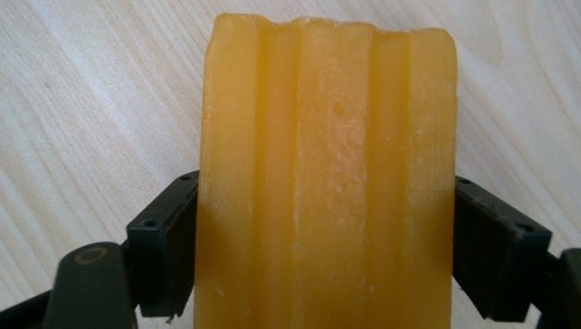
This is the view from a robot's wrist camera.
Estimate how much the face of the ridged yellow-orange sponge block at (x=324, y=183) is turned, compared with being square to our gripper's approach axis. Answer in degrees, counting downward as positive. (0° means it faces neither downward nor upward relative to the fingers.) -19
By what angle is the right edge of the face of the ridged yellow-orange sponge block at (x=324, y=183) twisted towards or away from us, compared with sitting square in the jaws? 1 degree away
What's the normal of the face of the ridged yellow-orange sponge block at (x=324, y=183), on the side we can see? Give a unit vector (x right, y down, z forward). (0.03, -0.02, -1.00)
